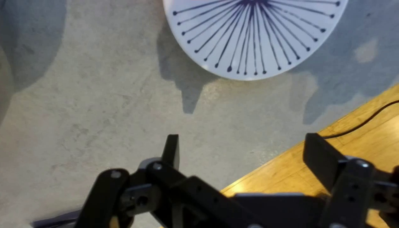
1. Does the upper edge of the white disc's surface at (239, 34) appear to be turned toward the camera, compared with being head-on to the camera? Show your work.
Normal (right, down, forward): [-0.10, 0.49, -0.87]
Result: Yes.
